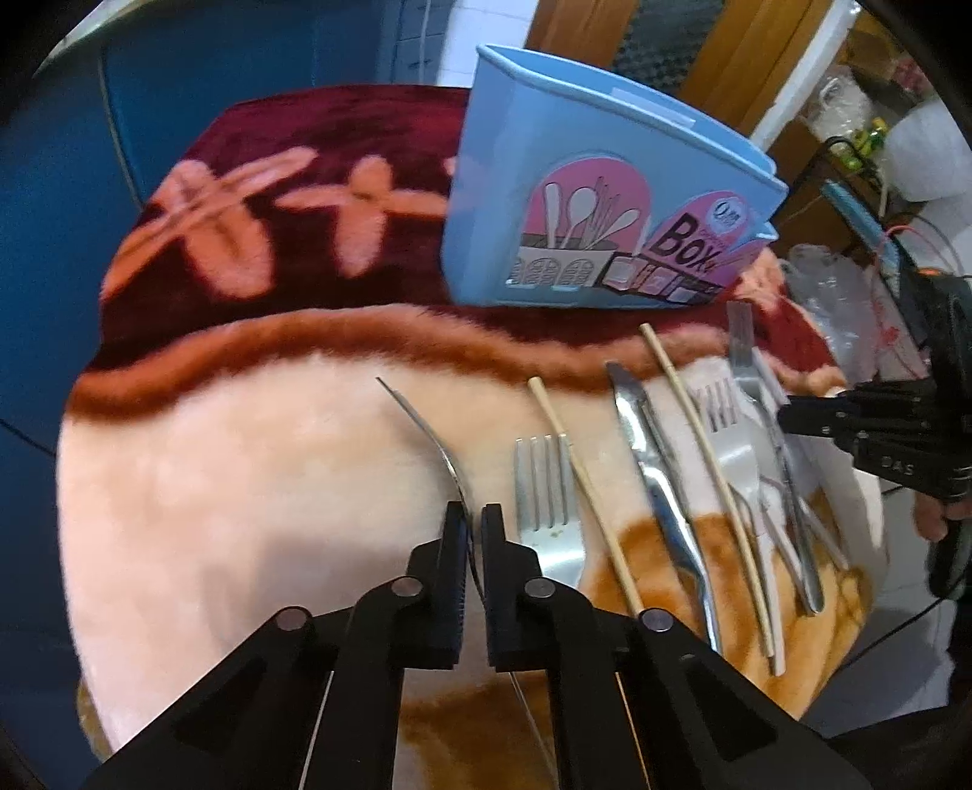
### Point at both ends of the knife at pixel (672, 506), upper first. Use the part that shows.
(611, 361) and (715, 655)

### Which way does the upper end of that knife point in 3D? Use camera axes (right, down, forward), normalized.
x=-0.28, y=-0.86, z=0.42

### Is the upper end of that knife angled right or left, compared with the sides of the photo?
Left

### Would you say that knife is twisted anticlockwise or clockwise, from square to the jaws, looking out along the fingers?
Anticlockwise

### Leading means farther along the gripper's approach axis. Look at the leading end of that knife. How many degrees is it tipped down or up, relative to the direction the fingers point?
Up by 51 degrees

